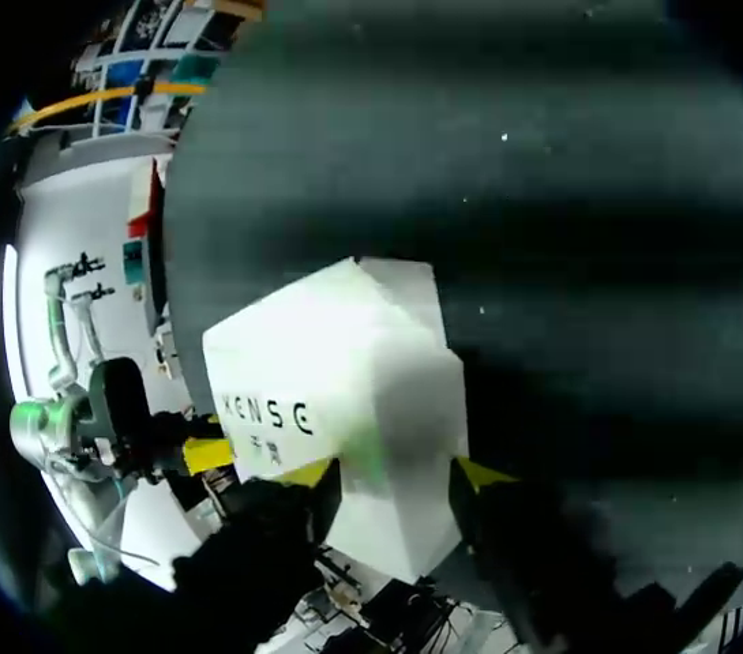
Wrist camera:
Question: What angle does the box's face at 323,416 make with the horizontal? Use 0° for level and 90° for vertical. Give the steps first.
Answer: Normal (right, down, forward): (-0.64, 0.13, -0.76)
Up: (-0.66, 0.18, -0.73)
Result: 4 degrees.

